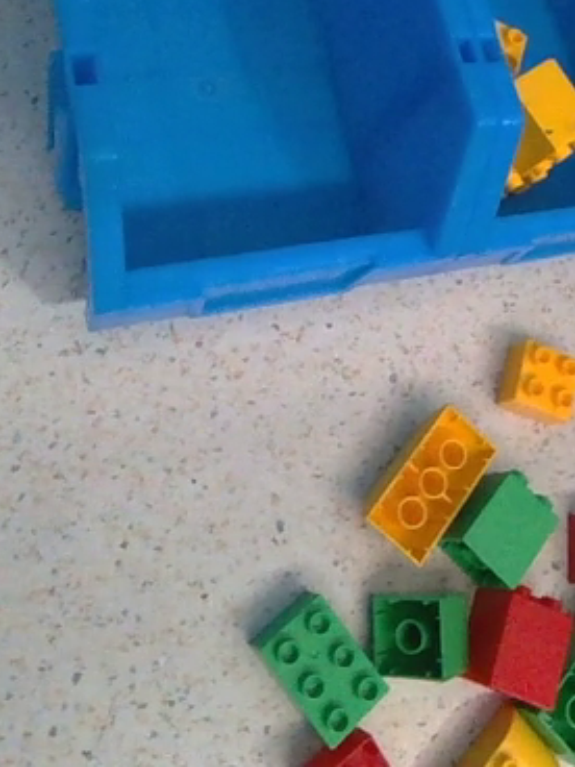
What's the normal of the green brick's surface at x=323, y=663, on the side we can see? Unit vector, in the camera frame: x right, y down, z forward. (0.23, -0.19, -0.95)
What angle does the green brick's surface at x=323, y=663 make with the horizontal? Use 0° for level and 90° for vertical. 3°
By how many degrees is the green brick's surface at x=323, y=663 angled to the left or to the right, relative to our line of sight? 16° right
